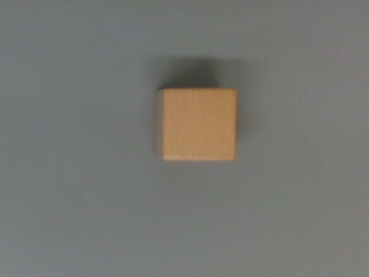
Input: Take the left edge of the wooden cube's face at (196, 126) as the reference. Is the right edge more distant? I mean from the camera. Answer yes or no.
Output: yes
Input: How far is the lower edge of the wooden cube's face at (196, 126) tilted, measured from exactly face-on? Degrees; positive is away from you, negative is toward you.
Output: 3
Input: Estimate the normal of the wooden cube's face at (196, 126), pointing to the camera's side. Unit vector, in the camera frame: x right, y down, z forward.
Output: (0.17, 0.06, -0.98)
